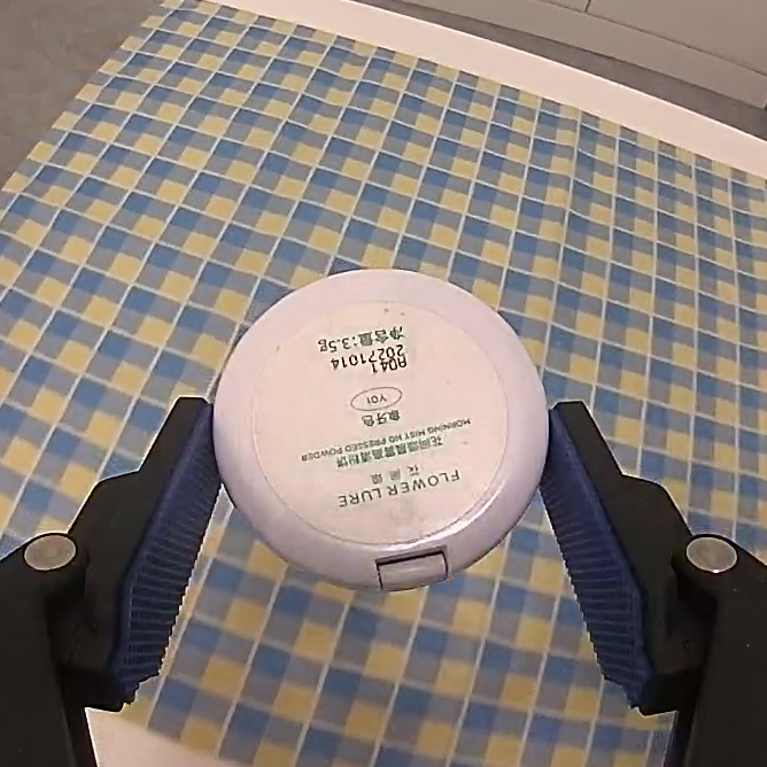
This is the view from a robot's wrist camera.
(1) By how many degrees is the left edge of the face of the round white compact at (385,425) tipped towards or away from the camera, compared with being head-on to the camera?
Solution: 0 deg
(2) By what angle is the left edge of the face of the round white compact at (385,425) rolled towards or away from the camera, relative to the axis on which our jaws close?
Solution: 1 deg away from the camera
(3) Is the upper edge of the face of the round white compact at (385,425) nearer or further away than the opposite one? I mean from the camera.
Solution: further away
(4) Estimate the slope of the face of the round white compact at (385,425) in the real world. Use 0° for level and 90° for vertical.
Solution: 11 deg
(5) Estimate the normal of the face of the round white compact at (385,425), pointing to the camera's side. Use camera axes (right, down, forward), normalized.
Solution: (0.01, -0.32, -0.95)
